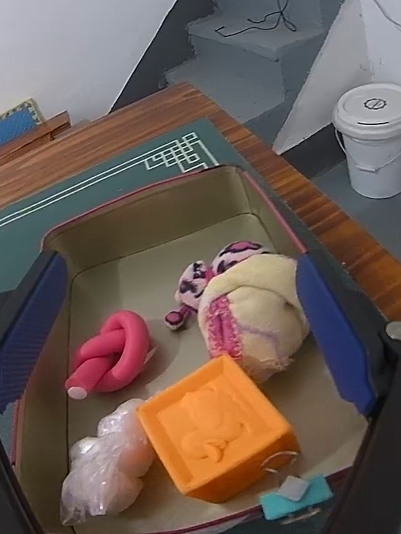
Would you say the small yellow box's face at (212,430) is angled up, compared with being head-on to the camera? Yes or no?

yes

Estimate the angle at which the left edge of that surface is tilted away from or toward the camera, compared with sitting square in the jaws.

away by 24°

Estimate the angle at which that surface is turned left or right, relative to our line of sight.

left by 21°

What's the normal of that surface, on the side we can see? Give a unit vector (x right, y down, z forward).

(-0.38, -0.64, -0.67)

